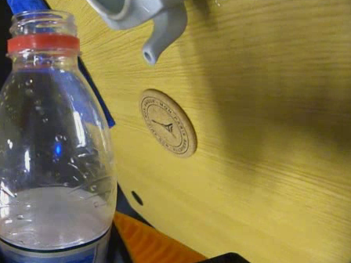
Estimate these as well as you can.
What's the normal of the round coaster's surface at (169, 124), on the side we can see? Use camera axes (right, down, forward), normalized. x=-0.69, y=0.56, z=-0.46
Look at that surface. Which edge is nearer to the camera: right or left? right
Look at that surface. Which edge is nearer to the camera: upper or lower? upper
